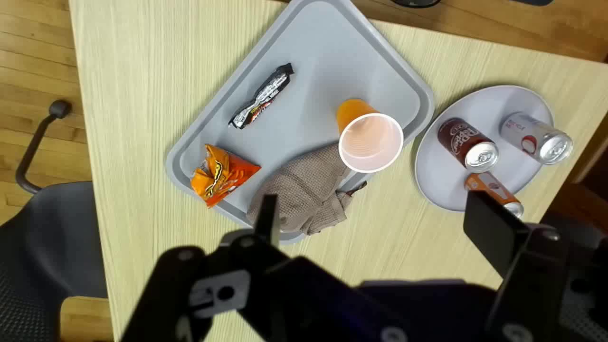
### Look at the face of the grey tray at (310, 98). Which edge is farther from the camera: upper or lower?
lower

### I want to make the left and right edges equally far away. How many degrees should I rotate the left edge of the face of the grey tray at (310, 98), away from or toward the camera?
turn it away from the camera by 7°

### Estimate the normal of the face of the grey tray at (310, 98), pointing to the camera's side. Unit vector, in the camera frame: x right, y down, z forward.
x=0.10, y=0.50, z=-0.86

